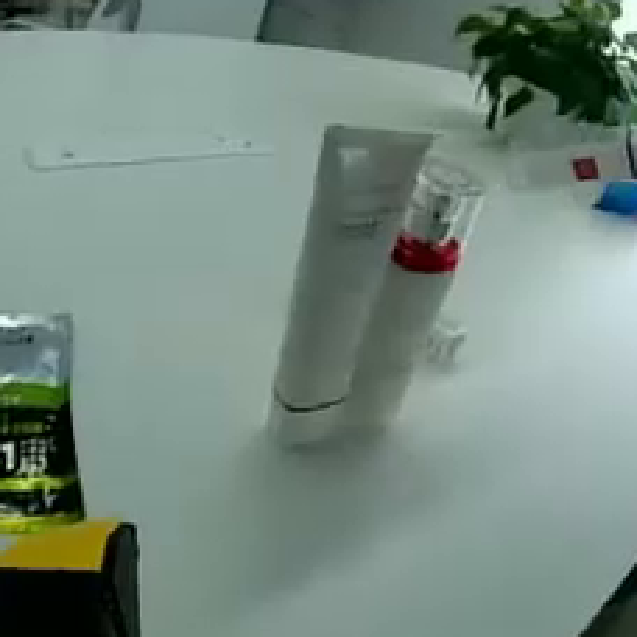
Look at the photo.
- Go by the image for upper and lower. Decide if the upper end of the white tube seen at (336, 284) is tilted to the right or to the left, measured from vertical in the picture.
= to the right
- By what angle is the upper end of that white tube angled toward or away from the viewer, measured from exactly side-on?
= toward the viewer by 32°
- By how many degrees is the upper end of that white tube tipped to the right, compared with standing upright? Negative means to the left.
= -1
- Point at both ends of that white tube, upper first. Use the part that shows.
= (384, 121) and (295, 448)
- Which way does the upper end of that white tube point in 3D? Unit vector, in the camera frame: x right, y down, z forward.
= (0.21, -0.82, -0.54)
